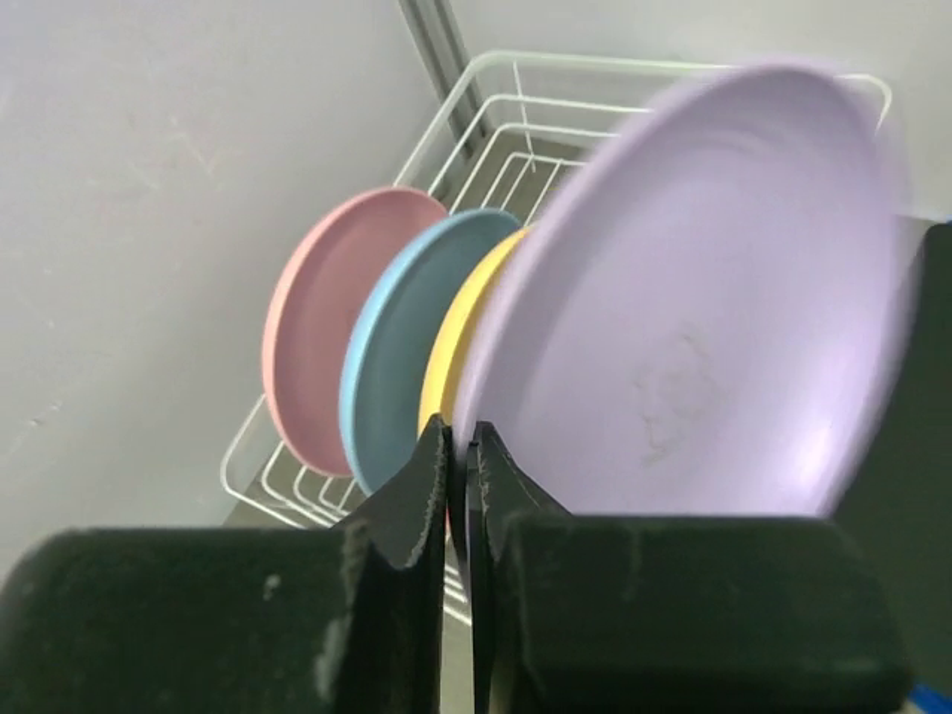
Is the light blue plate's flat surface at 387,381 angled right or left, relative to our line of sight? right
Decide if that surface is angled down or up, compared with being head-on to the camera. down
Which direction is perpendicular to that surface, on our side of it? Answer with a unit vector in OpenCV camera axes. (0.86, 0.18, -0.48)
